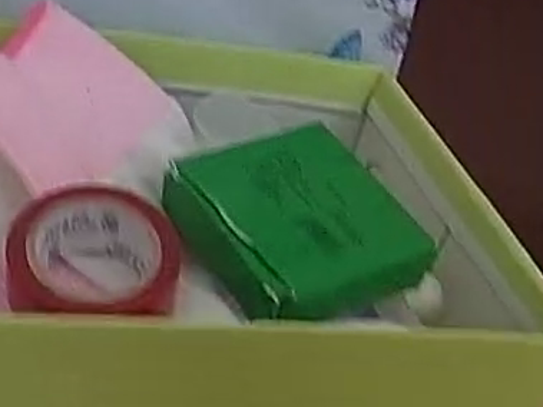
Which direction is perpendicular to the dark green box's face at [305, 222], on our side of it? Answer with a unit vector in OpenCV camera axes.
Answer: (0.27, -0.74, -0.62)
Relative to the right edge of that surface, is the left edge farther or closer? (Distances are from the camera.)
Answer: Closer
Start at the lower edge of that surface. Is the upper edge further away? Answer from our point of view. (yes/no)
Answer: Yes
